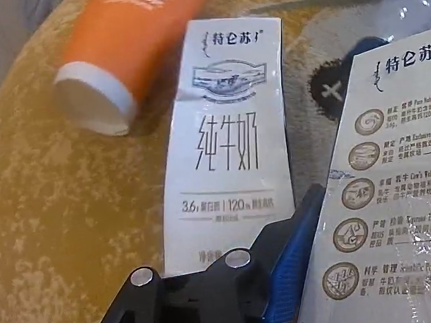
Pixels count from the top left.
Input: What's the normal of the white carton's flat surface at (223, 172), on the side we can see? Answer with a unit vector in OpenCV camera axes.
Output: x=-0.20, y=-0.50, z=-0.84
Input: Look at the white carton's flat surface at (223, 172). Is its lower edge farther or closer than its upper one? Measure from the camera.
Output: closer
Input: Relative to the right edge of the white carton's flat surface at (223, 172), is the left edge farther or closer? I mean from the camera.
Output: farther
